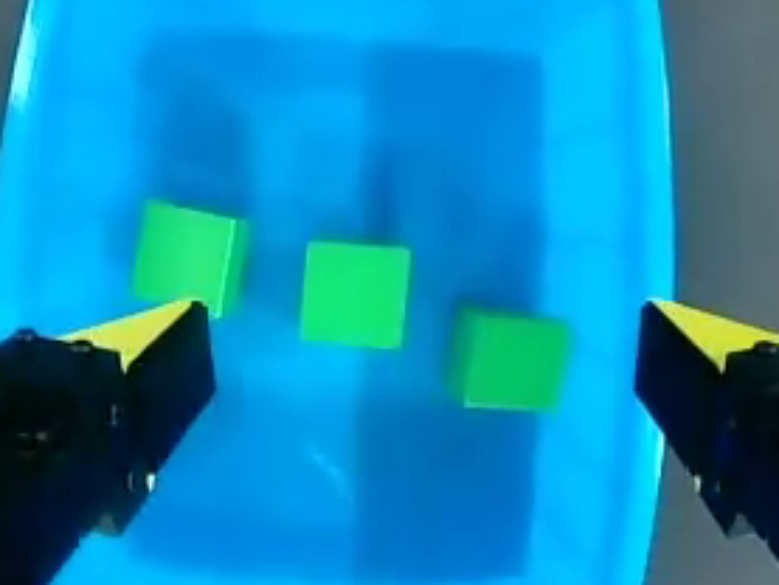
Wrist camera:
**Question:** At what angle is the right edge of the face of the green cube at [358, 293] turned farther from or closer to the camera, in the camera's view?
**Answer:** 2° farther

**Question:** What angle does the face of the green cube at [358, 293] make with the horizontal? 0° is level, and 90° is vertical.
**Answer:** 4°

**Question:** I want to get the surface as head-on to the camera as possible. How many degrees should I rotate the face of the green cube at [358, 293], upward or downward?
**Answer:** turn it 9° up

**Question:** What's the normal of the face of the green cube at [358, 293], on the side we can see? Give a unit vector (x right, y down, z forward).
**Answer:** (0.09, 0.16, -0.98)

